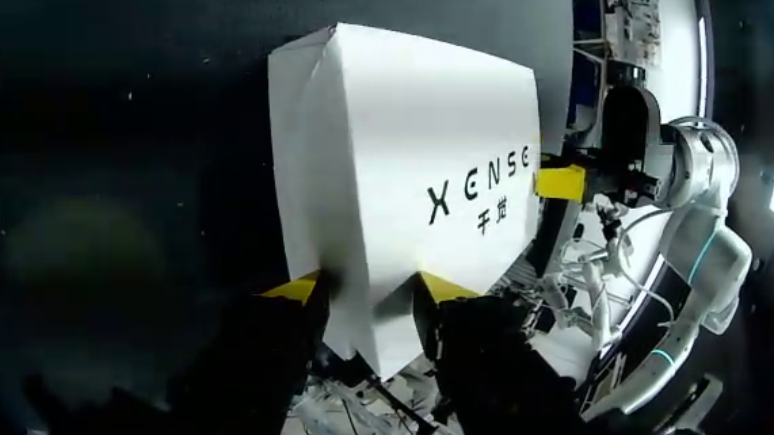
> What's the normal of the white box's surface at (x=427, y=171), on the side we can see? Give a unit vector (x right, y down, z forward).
[0.71, 0.21, -0.67]
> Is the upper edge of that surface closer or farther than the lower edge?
closer
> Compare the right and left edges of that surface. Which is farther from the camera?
the right edge
